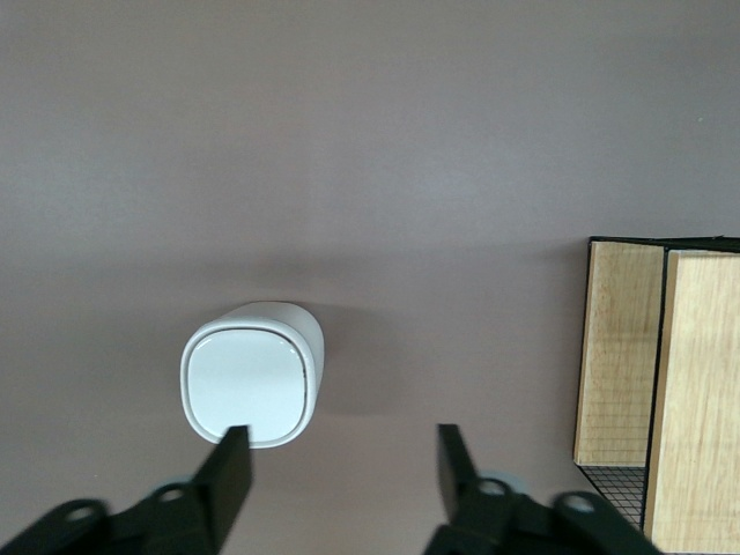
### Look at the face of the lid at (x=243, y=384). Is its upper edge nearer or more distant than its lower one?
Nearer.

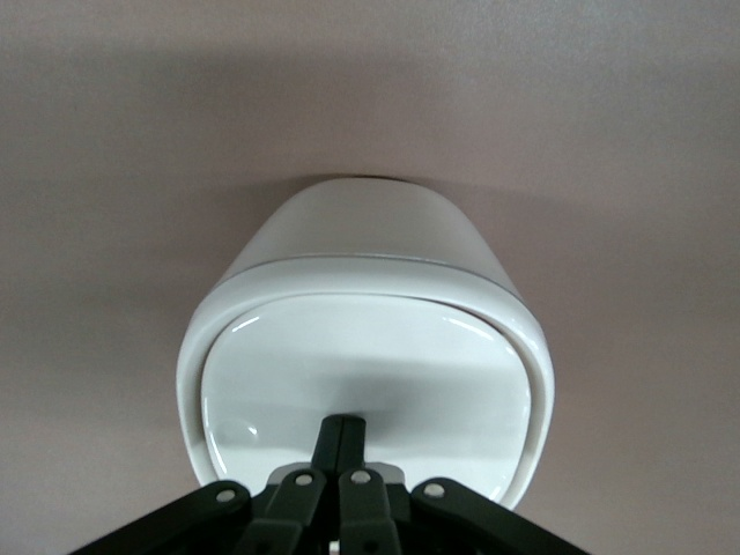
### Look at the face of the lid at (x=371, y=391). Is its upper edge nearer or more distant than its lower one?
Nearer.

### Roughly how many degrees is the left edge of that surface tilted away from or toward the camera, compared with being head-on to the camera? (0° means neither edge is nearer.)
2° away.

